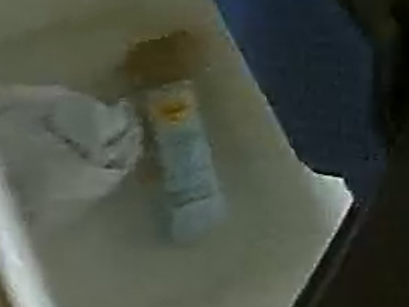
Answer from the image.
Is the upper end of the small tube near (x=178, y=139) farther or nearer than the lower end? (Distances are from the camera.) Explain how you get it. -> Ends: upper (x=153, y=38); lower (x=200, y=239)
Axis, lower to upper (right, down, forward): x=-0.27, y=-0.95, z=-0.18
Result: nearer
